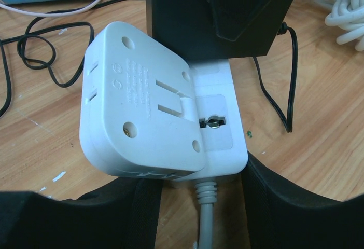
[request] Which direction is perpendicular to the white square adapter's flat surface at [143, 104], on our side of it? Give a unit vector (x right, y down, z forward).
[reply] [0.70, -0.39, -0.60]
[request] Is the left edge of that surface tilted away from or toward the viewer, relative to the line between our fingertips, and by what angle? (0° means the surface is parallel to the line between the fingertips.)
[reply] toward the viewer by 49°
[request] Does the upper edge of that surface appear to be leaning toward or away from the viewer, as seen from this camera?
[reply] away from the viewer
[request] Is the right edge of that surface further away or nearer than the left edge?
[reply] further away
